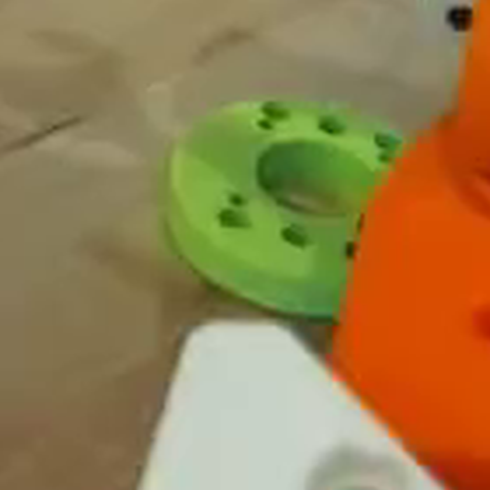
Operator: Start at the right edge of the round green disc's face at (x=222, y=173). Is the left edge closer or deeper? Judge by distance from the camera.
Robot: Closer
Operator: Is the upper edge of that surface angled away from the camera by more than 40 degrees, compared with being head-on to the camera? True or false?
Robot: True
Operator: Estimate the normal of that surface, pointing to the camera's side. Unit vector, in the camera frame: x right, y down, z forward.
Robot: (0.14, -0.72, -0.68)
